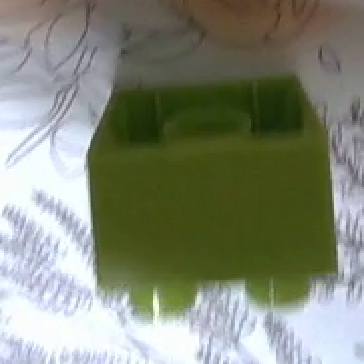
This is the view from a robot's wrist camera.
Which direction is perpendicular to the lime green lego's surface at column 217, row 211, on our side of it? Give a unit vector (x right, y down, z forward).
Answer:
x=-0.02, y=0.33, z=-0.94
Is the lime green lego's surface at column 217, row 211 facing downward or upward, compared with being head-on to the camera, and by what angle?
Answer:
down by 21 degrees
